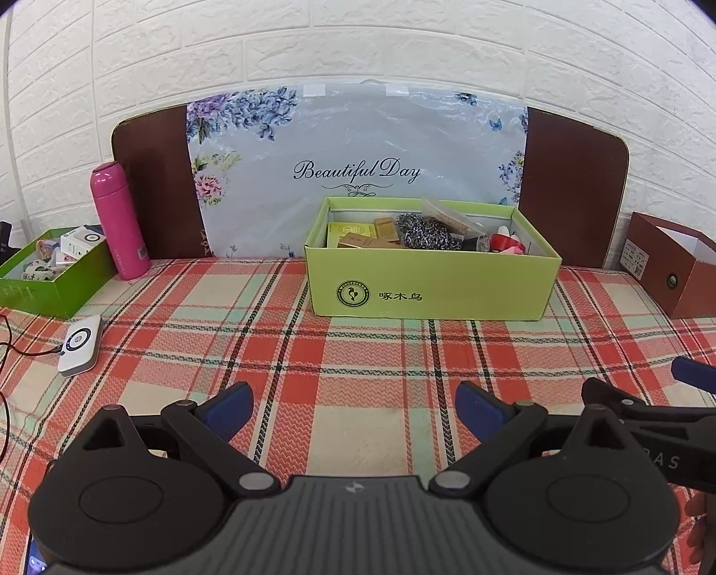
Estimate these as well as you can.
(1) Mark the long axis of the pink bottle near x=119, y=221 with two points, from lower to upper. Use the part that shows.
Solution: x=138, y=277 and x=104, y=163
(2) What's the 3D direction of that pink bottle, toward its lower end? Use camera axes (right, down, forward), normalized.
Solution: [-0.01, 0.81, 0.58]
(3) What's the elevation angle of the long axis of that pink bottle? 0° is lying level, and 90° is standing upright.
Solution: 89 degrees
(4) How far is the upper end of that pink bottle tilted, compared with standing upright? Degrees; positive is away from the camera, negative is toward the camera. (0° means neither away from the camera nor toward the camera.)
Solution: -1
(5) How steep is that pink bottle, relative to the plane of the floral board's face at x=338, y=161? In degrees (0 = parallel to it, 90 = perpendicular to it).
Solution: 3 degrees
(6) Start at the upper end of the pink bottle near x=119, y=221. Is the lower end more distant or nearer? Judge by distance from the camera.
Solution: More distant
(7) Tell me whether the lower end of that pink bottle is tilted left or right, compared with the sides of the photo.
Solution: Right
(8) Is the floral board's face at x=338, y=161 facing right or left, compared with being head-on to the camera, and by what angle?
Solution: 5 degrees left
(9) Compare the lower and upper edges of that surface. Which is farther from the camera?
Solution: The lower edge
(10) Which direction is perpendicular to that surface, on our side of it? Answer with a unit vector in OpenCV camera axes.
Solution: [-0.03, 0.54, -0.84]
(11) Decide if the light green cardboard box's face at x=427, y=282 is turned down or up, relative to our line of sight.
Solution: Down
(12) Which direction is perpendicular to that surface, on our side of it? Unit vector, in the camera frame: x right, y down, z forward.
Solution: [-0.05, 0.58, -0.81]
